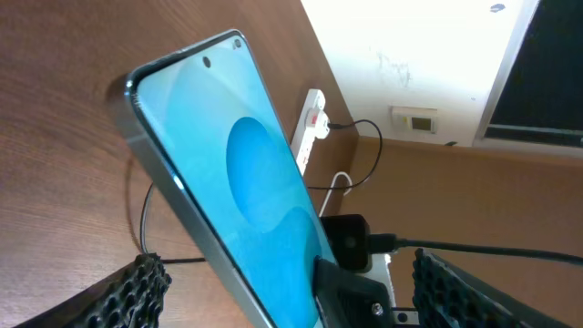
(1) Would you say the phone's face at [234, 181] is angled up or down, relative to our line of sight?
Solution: Up.
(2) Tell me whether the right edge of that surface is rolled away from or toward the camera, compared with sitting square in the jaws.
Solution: Away from the camera.
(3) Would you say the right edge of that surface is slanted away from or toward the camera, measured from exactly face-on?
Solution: Away from the camera.
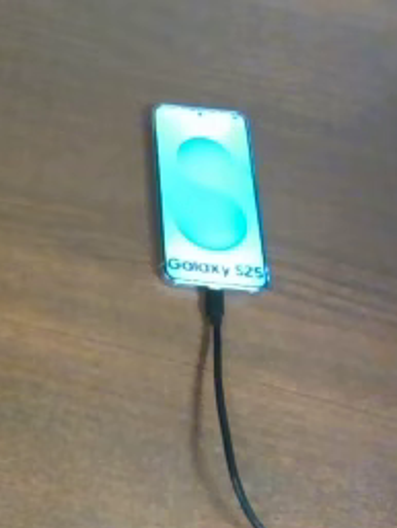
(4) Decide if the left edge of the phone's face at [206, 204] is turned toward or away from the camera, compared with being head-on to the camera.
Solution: Toward the camera.
